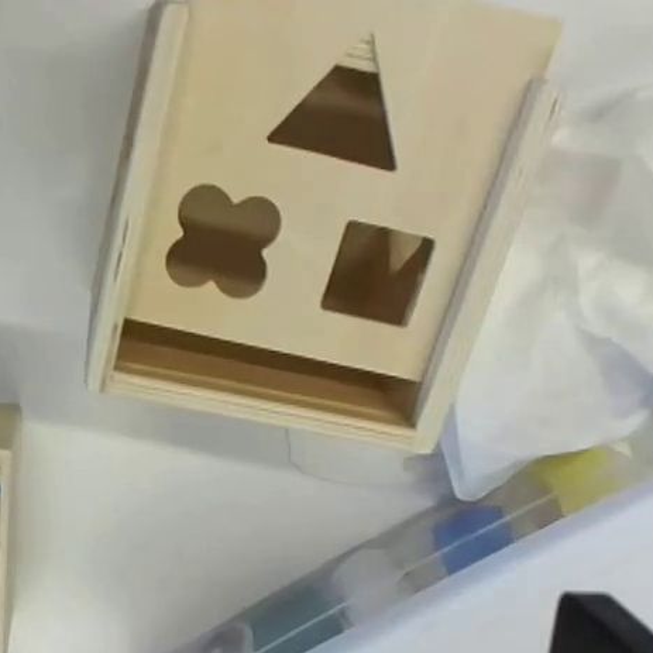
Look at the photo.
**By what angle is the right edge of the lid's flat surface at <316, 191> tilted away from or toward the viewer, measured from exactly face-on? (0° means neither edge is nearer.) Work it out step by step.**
Normal (right, down, forward): (0.24, 0.25, -0.94)
Result: Away by 13 degrees

